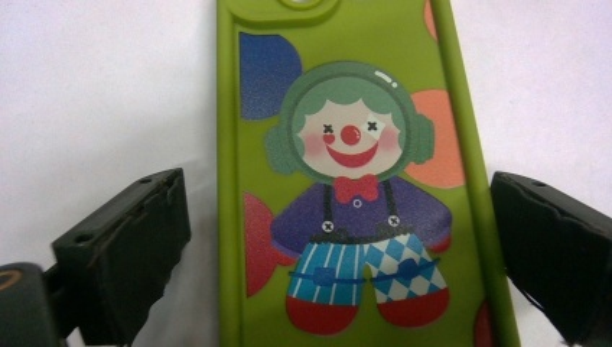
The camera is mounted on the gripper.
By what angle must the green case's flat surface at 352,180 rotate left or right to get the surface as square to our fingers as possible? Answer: 0 degrees
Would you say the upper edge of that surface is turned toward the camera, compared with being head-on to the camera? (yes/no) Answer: No
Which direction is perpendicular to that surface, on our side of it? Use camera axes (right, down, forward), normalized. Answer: (-0.01, -0.21, -0.98)
